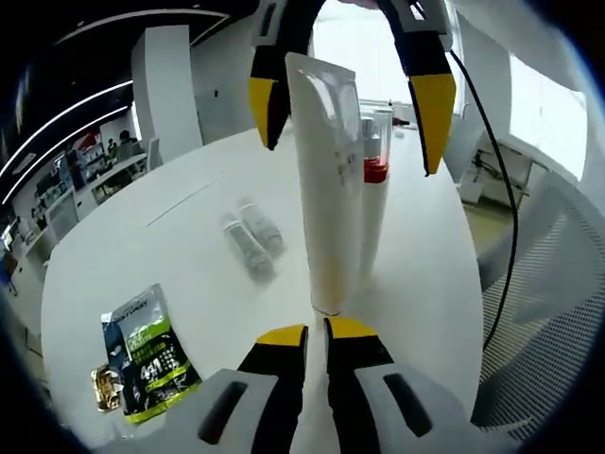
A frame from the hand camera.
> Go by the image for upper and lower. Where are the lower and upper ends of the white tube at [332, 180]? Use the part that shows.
[334, 314] and [320, 49]
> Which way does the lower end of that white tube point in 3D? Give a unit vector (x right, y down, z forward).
x=0.11, y=0.82, z=0.56
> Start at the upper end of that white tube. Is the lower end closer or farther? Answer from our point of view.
Farther.
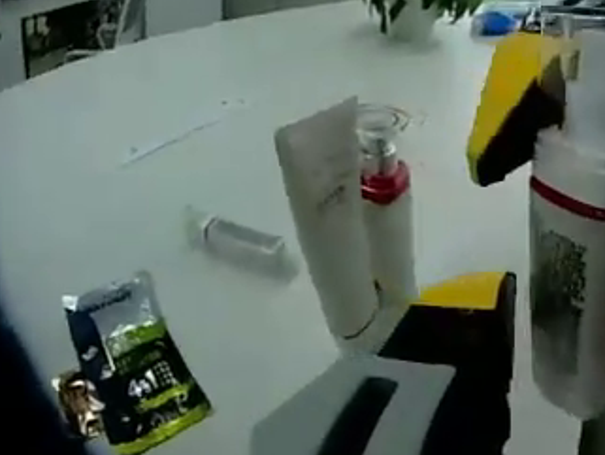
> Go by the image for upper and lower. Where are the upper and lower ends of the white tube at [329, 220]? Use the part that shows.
[315, 99] and [360, 337]
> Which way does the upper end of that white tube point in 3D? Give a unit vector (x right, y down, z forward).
x=-0.16, y=-0.79, z=-0.59
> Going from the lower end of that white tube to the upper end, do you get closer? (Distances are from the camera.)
Yep.
